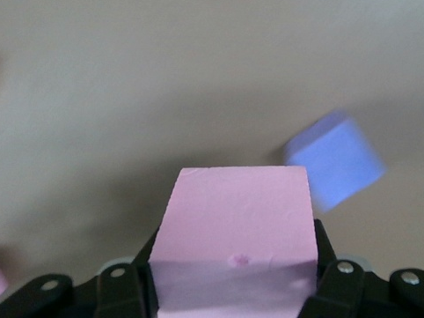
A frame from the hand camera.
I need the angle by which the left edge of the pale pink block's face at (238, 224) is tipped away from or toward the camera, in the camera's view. away by 5 degrees
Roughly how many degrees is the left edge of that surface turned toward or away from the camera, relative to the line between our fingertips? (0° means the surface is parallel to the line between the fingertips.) away by 1 degree
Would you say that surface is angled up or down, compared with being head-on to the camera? up
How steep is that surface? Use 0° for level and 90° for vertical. 78 degrees
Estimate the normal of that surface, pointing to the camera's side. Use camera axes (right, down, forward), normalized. [-0.09, -0.87, -0.49]
